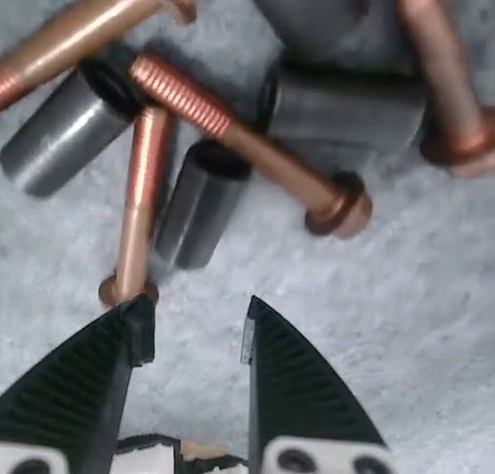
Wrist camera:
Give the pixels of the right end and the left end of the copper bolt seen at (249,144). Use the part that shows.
(363,227) and (134,60)
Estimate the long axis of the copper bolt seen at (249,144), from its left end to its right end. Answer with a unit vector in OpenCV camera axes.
x=0.76, y=0.50, z=0.41
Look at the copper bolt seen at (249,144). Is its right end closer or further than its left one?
Further
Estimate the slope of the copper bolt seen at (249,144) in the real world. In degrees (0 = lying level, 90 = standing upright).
5 degrees
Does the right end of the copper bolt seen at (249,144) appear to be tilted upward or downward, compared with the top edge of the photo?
Down
